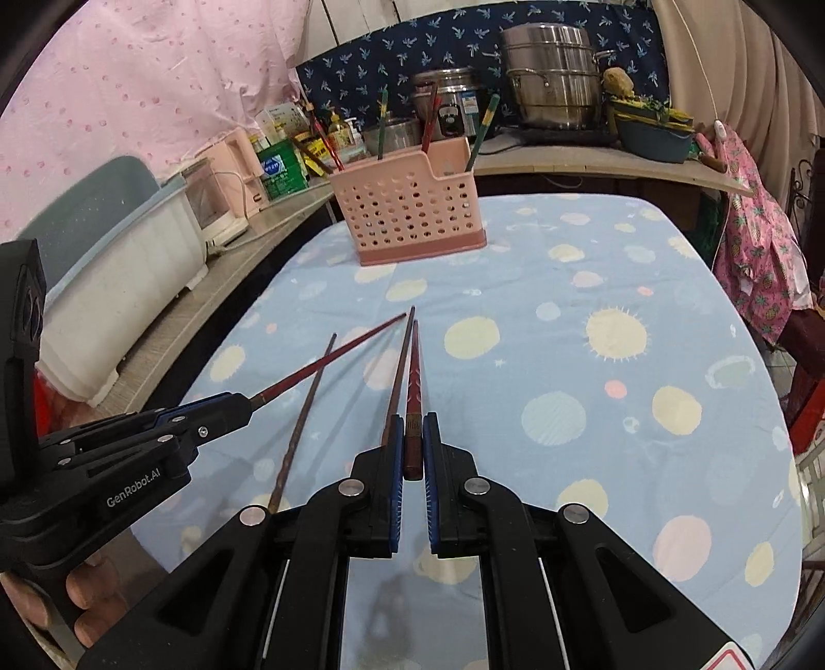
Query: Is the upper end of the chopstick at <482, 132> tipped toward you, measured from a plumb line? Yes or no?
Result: Yes
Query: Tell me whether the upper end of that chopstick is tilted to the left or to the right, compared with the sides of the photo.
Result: Right
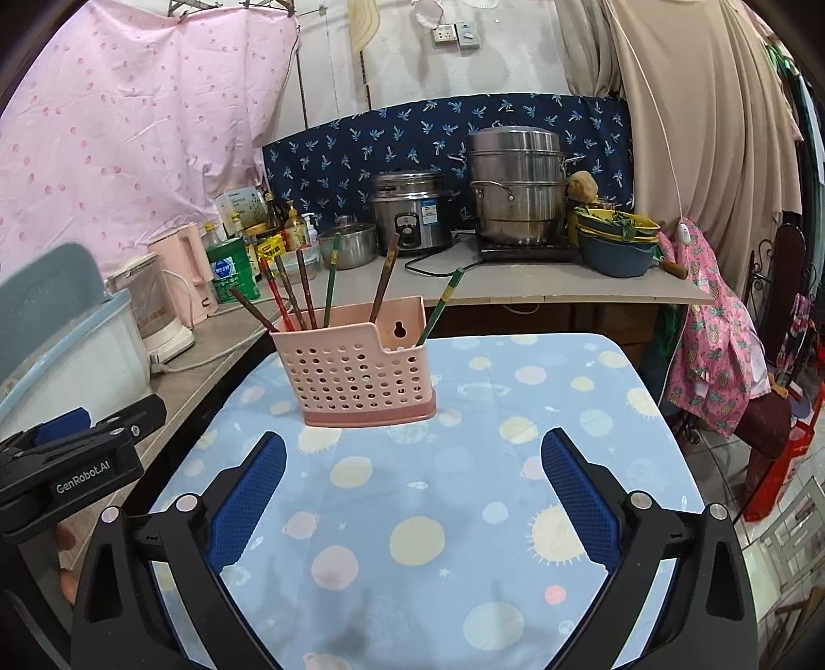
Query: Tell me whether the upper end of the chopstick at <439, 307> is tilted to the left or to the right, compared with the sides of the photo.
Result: Right
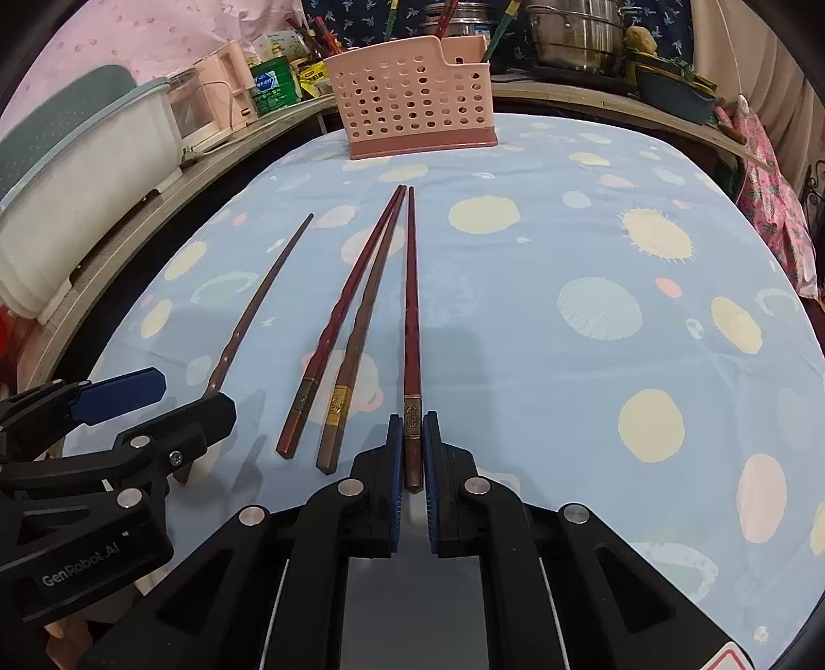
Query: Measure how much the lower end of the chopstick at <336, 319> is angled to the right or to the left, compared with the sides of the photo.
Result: 24 deg left
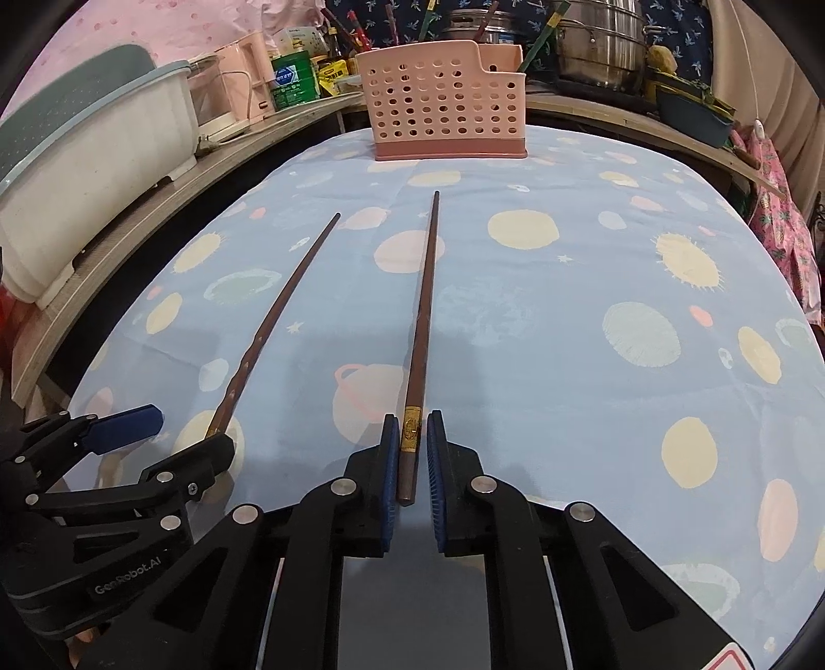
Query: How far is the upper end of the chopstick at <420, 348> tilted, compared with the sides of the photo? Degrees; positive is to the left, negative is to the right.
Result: -6
